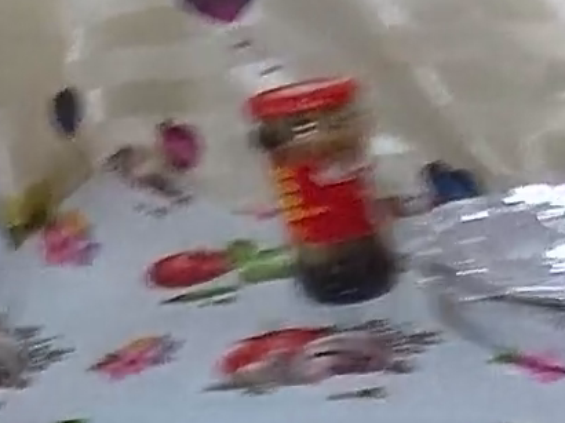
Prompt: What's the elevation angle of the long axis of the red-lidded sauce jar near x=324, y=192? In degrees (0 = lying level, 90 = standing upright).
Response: 89 degrees

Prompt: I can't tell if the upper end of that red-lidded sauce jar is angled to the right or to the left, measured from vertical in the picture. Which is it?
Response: left

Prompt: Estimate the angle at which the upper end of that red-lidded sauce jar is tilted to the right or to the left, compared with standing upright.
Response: 0 degrees

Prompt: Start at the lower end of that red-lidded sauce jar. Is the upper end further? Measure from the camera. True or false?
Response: false

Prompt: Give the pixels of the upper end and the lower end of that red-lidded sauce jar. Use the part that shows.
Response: x=294, y=83 and x=352, y=302

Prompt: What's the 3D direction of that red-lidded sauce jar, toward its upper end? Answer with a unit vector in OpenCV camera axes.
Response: [-0.24, -0.93, -0.29]

